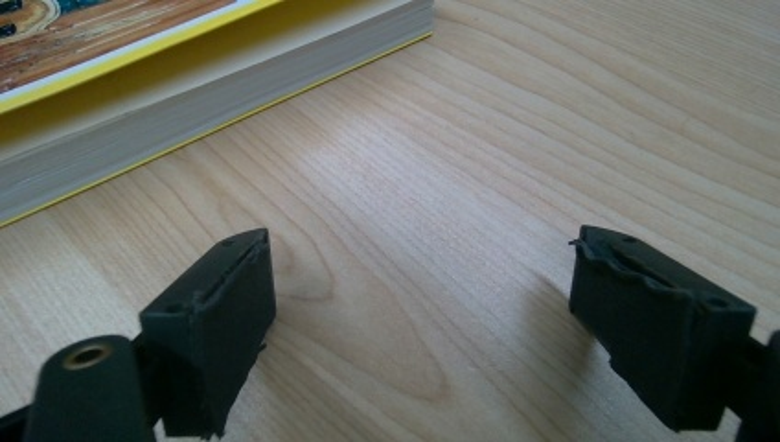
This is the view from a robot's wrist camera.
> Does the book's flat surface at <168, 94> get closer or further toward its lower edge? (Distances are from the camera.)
Further
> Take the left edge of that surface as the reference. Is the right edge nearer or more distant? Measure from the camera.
More distant
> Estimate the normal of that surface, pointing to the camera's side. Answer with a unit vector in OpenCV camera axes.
[0.57, 0.69, -0.45]
